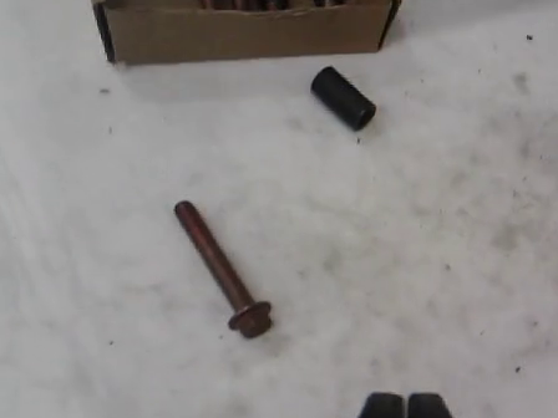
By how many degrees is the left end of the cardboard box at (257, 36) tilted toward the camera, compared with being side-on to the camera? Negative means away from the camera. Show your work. Ends: left (99, 39); right (401, 33)
Axis, right to left (right, down, forward): x=-0.98, y=0.13, z=-0.18
Result: 11
